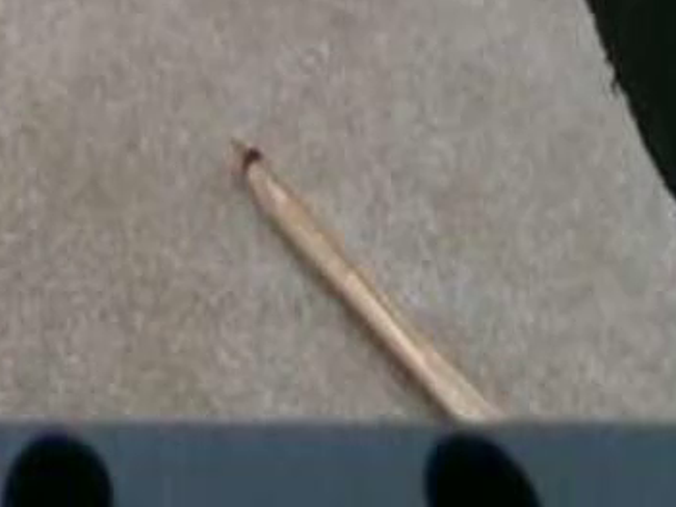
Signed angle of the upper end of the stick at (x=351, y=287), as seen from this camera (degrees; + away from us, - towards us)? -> 13
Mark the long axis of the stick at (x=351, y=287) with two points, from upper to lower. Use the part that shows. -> (x=233, y=154) and (x=486, y=438)
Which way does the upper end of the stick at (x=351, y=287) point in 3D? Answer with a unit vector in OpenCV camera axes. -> [-0.76, -0.61, 0.24]
